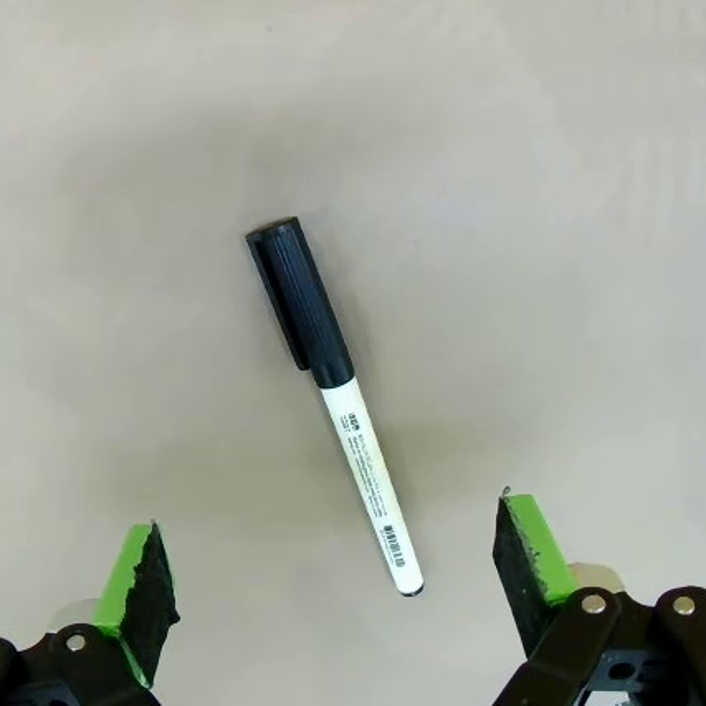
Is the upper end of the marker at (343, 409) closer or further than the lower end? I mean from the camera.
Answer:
closer
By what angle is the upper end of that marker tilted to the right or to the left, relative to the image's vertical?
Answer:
to the left by 22 deg
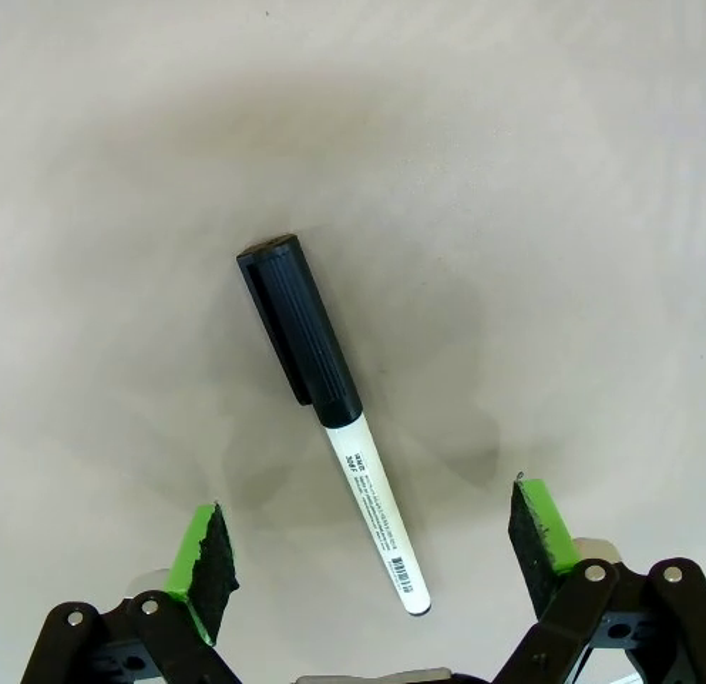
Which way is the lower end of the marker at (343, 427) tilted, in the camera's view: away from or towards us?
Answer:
away from us
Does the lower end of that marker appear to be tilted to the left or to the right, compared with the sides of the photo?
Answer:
to the right
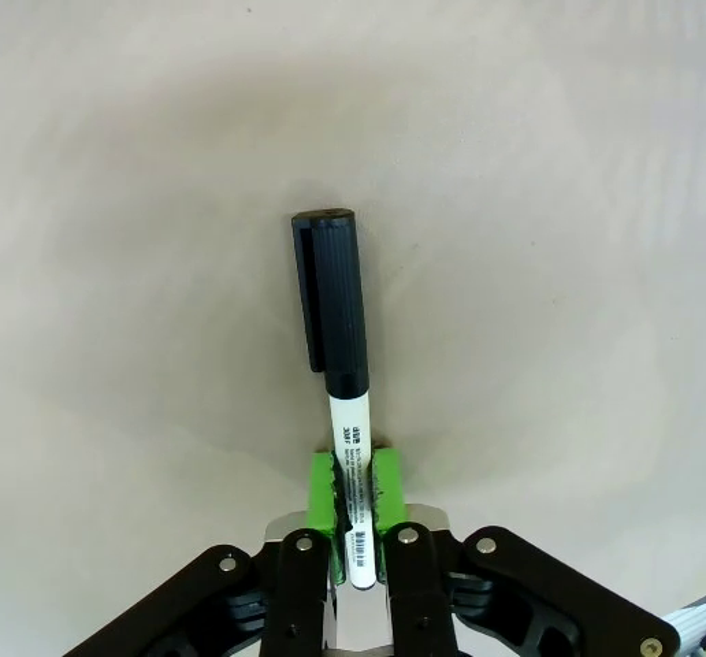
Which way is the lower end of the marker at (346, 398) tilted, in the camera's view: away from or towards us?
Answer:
away from us
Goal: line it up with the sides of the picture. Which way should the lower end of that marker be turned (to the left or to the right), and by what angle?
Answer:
turn it to the left by 7 deg
